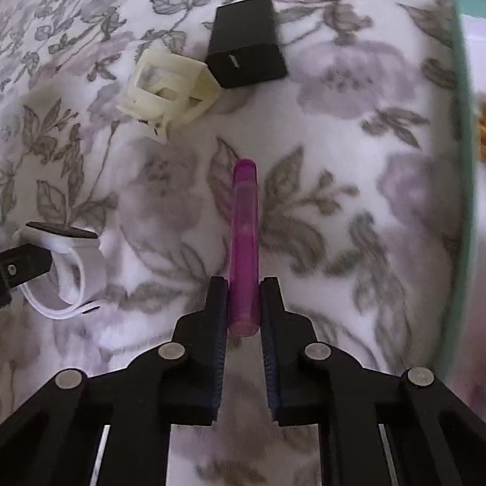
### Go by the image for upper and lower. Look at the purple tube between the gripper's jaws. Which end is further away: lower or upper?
the upper end

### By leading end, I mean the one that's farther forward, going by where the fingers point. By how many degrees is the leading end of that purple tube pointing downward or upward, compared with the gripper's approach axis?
27° upward

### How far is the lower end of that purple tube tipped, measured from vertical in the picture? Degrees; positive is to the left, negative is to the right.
1

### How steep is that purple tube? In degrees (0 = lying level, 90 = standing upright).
28°

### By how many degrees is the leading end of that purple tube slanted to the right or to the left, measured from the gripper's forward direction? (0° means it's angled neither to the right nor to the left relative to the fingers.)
1° to the right

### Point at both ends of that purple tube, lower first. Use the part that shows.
243,336 and 245,159

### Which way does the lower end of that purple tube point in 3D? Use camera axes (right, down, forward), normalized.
[-0.01, 0.76, -0.65]

